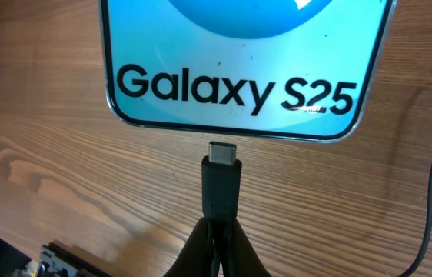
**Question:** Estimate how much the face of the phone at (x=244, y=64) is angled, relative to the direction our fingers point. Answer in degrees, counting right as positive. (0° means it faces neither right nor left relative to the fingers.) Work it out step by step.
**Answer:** Normal (right, down, forward): [-0.06, 0.31, -0.95]
Fingers: [0.02, -0.42, 0.91]
Result: -2

